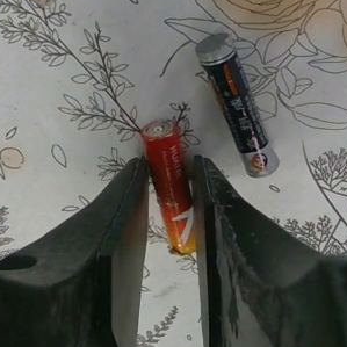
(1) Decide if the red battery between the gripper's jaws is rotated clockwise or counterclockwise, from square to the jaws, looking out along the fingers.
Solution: CCW
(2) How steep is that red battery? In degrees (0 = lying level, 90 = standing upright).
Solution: 5 deg
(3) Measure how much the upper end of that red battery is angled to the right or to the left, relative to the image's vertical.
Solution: 11 deg left
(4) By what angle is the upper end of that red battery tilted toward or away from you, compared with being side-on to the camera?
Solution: 32 deg toward
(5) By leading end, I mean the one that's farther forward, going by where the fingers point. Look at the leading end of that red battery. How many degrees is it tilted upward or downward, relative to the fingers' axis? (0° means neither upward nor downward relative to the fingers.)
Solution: 63 deg up
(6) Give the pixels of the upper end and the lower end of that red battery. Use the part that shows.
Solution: (x=158, y=120) and (x=185, y=254)
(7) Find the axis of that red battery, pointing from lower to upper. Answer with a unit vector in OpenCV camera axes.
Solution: x=-0.17, y=-0.85, z=-0.50
